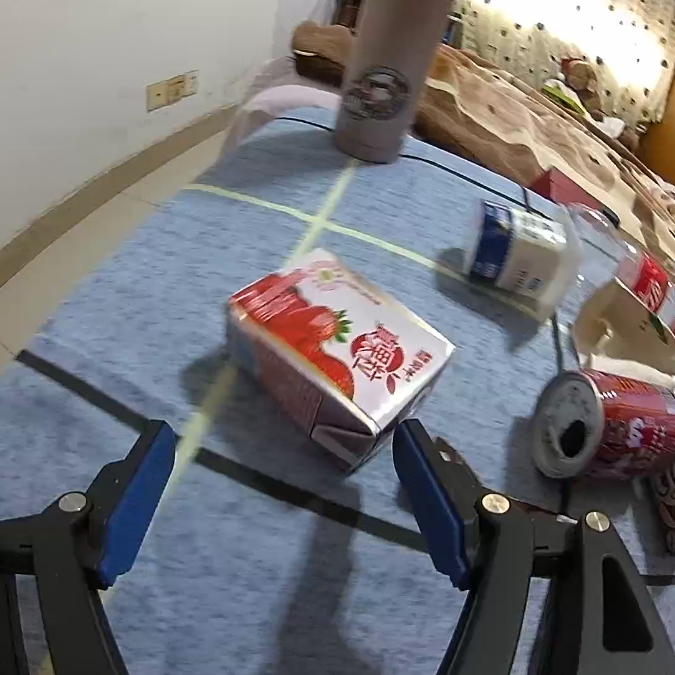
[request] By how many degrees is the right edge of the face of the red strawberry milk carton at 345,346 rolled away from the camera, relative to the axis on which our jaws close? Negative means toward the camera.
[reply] 4
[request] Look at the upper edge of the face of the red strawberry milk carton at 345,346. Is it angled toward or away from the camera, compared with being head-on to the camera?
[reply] Away
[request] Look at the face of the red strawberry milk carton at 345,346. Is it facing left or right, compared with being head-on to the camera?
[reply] Right
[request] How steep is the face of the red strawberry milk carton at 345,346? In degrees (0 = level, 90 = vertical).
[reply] 3°
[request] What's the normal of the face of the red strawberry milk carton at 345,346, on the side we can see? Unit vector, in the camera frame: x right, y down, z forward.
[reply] (0.19, -0.58, -0.79)
